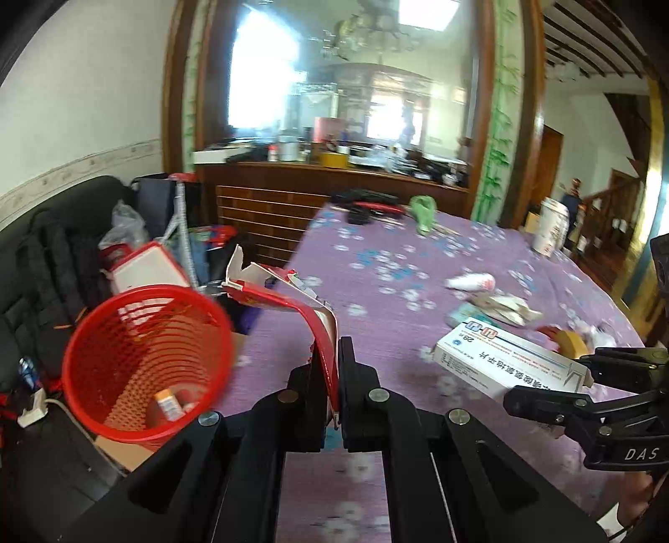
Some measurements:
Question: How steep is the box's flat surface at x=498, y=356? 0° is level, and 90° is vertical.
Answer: 13°.

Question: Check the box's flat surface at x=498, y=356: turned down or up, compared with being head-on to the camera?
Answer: Up.

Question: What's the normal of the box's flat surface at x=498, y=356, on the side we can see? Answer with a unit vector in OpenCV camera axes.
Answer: x=-0.08, y=-0.91, z=-0.41

